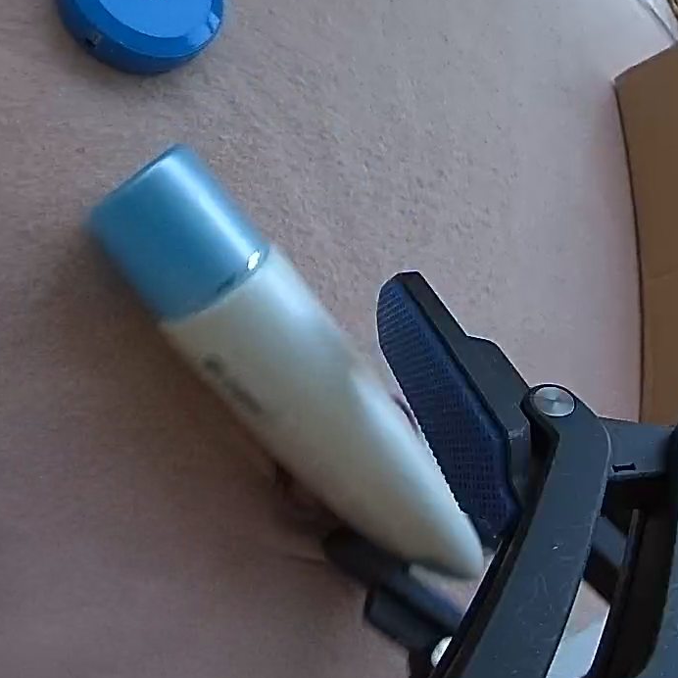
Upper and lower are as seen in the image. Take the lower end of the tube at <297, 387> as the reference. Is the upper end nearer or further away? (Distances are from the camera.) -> Nearer.
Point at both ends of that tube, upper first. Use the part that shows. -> <121, 183> and <479, 576>
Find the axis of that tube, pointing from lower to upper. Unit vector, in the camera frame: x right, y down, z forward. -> (-0.60, -0.71, -0.37)
